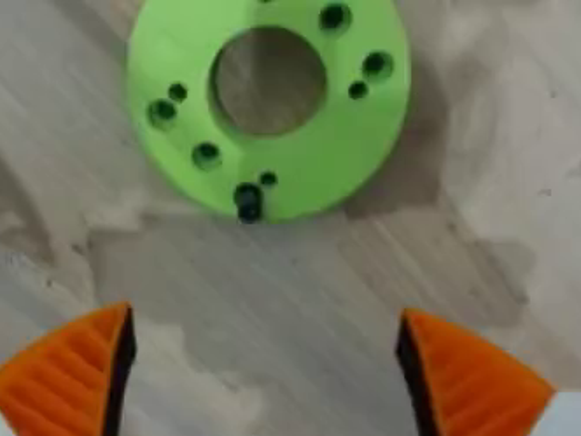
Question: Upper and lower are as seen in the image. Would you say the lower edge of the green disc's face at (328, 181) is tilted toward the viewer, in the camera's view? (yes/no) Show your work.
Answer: Normal (right, down, forward): x=0.01, y=0.40, z=-0.92
Result: No.

